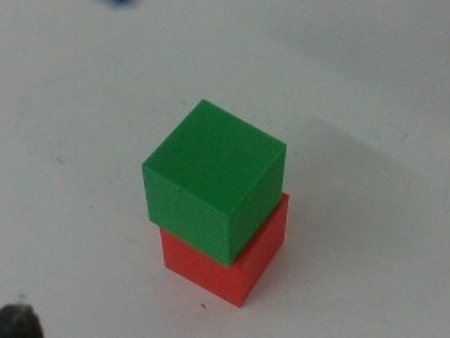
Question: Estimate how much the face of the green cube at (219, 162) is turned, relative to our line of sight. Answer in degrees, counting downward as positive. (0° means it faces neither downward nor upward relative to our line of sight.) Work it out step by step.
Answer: Normal (right, down, forward): (0.02, -0.50, -0.87)
Result: -30

